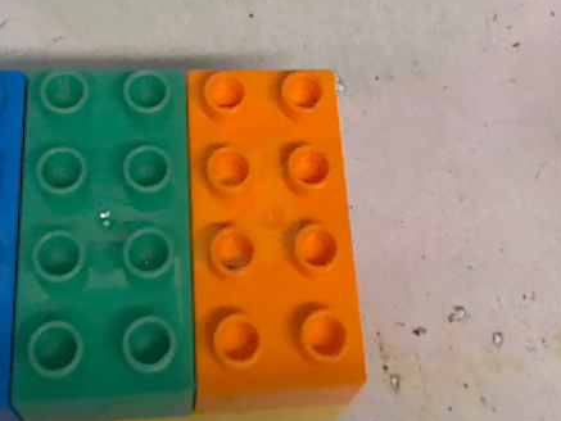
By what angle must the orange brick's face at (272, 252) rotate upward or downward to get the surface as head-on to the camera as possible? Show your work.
Normal (right, down, forward): (0.09, -0.36, -0.93)
Result: Turn it downward by 19°.
